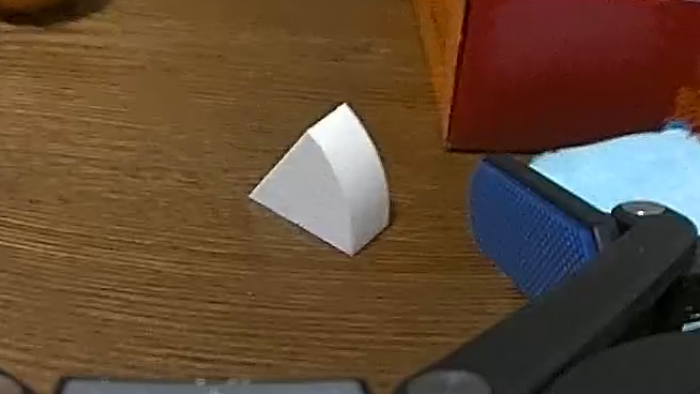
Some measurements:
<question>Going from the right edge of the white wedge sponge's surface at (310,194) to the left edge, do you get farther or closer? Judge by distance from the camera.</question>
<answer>farther</answer>
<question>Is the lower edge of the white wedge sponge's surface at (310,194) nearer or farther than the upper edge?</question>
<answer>farther</answer>
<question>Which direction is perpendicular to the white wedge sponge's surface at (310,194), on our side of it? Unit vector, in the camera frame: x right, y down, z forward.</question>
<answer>[-0.57, 0.47, -0.67]</answer>
